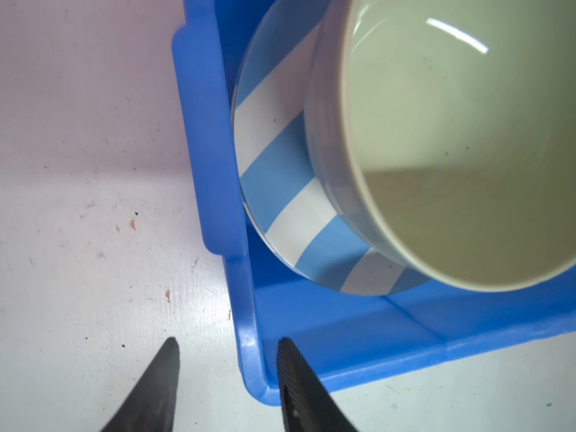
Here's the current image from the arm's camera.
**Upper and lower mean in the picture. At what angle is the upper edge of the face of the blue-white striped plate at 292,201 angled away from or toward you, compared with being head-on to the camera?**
3° toward me

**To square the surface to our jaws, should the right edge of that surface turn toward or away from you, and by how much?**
turn it 11° toward me

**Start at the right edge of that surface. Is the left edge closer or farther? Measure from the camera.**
closer

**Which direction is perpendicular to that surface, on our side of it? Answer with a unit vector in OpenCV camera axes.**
x=0.42, y=0.09, z=-0.90

